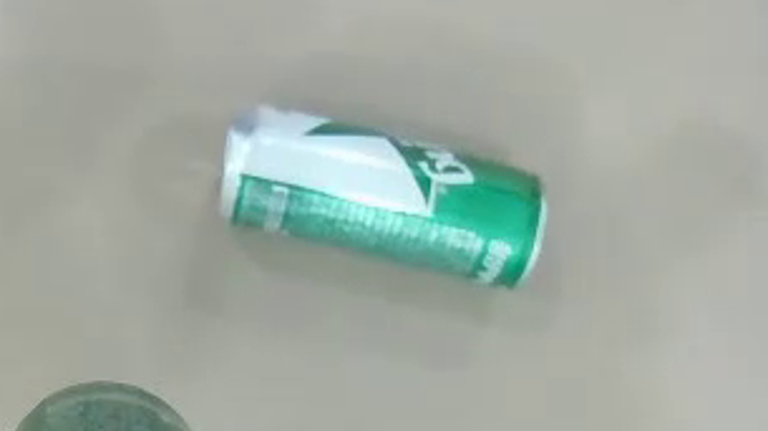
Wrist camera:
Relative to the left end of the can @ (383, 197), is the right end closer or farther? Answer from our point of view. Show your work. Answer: Ends: right (542, 242); left (223, 158)
Axis, left to right (right, down, forward): (0.96, 0.24, 0.14)
Result: farther
